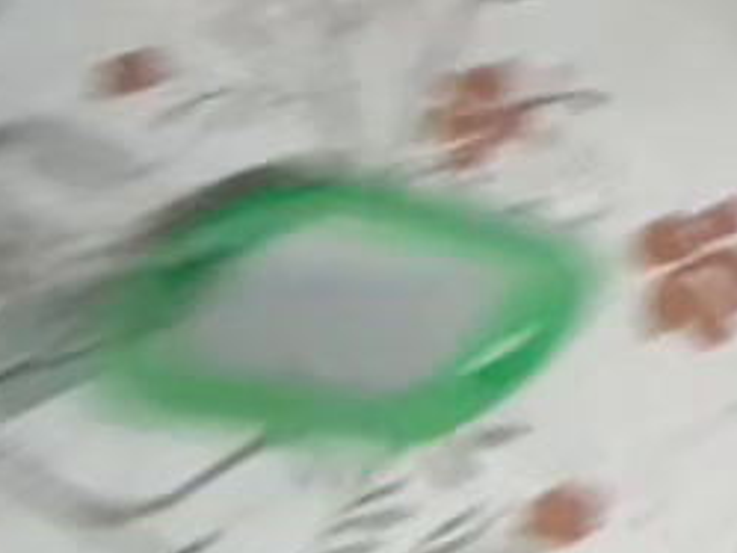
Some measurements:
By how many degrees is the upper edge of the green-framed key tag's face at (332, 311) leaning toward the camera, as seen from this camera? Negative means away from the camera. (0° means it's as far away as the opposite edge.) -3
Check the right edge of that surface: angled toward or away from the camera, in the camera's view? Toward.
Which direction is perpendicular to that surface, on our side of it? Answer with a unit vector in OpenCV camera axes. [-0.64, -0.05, -0.76]
